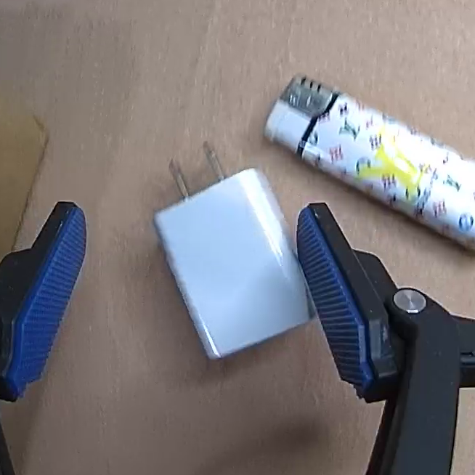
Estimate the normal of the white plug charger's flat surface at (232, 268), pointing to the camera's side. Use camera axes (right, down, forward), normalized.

[-0.19, -0.01, -0.98]

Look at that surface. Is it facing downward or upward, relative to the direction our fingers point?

Up

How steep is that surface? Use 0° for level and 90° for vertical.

6°

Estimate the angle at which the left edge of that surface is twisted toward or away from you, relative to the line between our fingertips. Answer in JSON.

{"direction": "away", "degrees": 17}

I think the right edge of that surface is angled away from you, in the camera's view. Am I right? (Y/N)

N

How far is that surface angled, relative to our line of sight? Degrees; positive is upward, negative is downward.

-3

